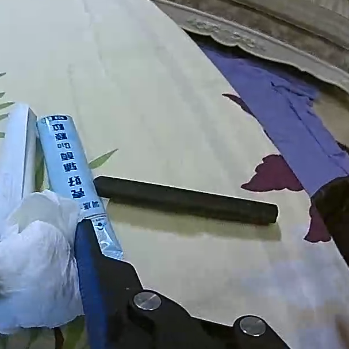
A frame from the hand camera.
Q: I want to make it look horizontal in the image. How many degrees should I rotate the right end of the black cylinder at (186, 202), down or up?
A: turn it 9° up
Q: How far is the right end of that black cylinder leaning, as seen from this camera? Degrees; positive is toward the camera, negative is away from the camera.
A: -15
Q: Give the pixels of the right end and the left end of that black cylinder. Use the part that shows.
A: (277, 216) and (92, 186)
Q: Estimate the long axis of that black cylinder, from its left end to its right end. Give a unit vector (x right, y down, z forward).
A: [0.97, 0.17, 0.20]
